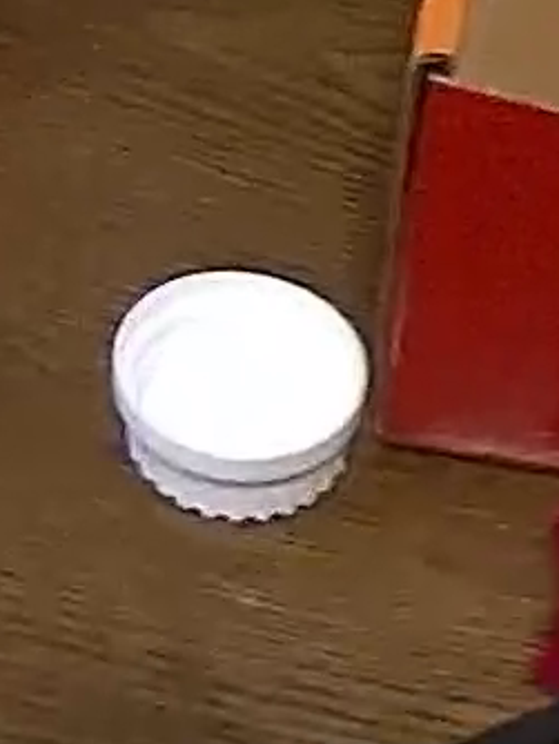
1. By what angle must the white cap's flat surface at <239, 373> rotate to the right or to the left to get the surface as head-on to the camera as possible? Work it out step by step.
Normal (right, down, forward): [0.04, -0.67, -0.74]
Result: Turn it 2° left.
